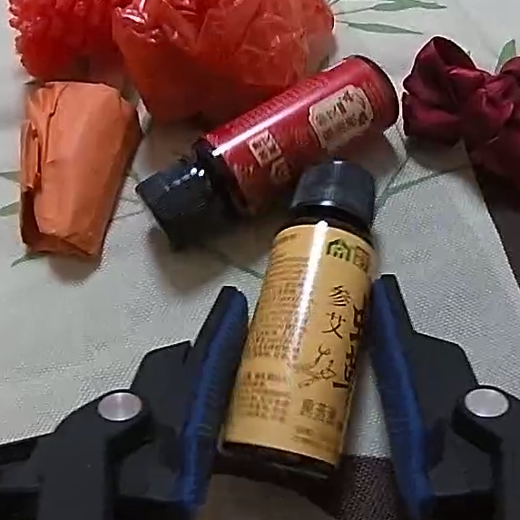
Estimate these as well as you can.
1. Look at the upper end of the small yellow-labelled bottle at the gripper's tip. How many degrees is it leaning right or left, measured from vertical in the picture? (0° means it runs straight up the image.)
10 deg right.
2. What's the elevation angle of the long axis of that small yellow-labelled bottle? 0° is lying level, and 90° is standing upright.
1 deg.
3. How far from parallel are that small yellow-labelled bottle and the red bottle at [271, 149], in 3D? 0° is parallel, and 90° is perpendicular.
42 deg.
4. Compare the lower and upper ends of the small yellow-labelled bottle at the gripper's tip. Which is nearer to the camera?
Lower.
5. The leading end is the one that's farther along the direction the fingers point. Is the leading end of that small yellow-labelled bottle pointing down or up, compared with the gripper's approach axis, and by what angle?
37 deg up.
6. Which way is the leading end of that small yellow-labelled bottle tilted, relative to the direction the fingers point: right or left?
Right.
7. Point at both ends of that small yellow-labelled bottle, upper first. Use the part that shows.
[336, 159] and [279, 467]
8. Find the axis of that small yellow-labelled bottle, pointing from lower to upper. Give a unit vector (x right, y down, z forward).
x=0.21, y=-0.87, z=0.44
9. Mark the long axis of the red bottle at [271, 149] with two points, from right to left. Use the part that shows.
[384, 71] and [160, 227]
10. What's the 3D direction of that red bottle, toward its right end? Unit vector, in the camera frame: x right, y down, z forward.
x=0.79, y=-0.59, z=0.14
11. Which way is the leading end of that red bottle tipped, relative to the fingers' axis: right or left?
Right.
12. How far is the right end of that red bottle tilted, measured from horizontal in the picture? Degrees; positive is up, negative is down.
35
